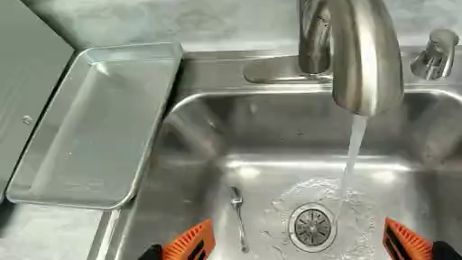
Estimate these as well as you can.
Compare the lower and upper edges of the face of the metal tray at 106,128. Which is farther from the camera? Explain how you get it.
Normal (right, down, forward): [-0.35, -0.53, -0.77]
Result: upper
